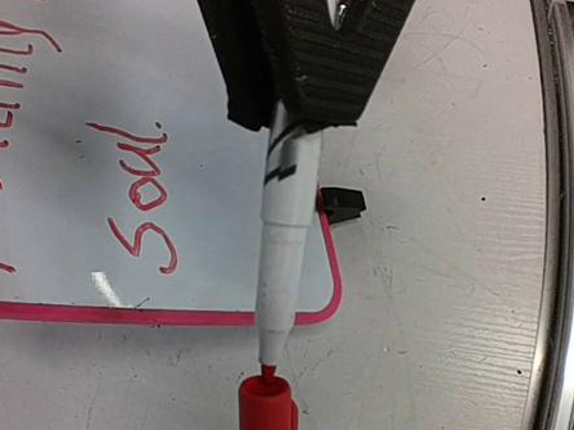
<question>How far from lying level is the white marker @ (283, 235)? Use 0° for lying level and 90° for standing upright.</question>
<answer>29°.</answer>
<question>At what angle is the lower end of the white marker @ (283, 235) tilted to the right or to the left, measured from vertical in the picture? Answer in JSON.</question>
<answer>{"direction": "left", "degrees": 6}</answer>
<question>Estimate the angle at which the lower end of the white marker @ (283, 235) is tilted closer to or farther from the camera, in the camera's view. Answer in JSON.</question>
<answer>{"direction": "farther", "degrees": 14}</answer>
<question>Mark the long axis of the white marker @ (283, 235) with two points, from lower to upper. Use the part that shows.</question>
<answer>(269, 365) and (297, 106)</answer>
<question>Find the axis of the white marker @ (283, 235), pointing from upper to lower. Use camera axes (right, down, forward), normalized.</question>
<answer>[-0.11, 0.98, 0.17]</answer>
